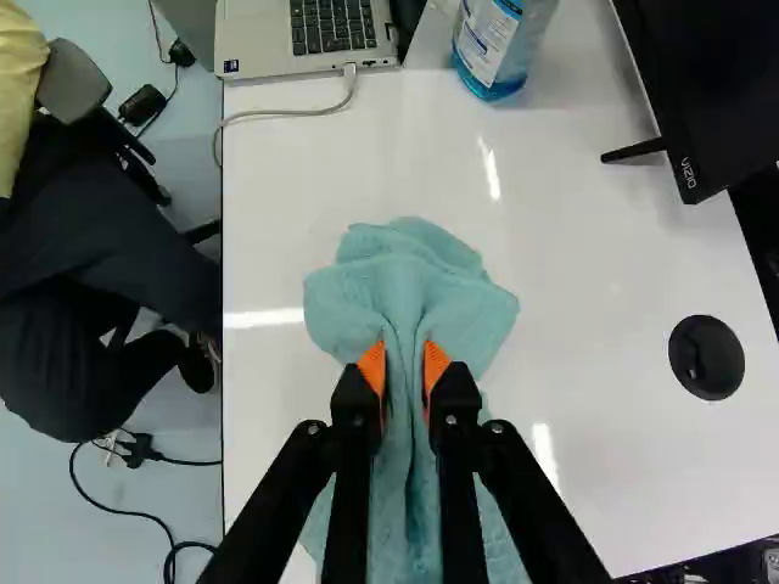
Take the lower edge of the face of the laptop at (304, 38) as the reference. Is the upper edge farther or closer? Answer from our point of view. Farther
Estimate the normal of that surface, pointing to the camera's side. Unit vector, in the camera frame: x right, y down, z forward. [-0.01, -0.21, -0.98]
